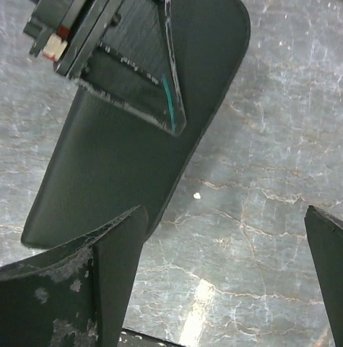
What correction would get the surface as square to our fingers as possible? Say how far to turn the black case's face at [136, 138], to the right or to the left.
turn it 23 deg to the left
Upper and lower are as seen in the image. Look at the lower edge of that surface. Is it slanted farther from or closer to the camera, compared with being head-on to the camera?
farther from the camera
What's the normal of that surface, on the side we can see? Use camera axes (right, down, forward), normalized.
(0.20, 0.42, -0.88)
